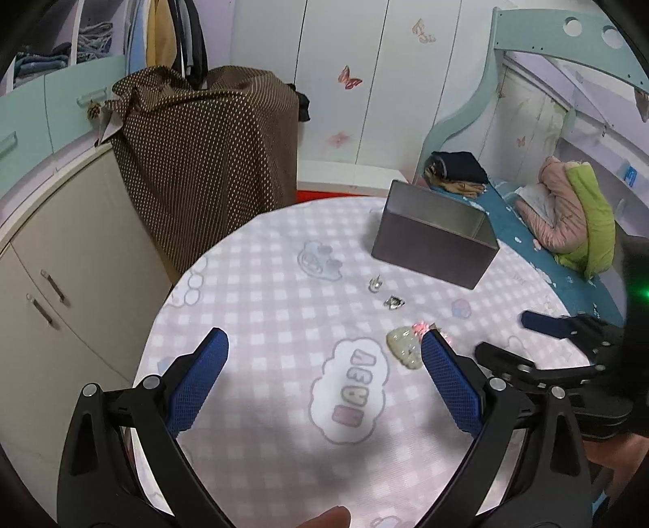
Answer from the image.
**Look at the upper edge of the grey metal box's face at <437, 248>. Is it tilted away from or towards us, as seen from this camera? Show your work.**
Normal (right, down, forward): (-0.33, 0.63, -0.71)
Result: Towards us.

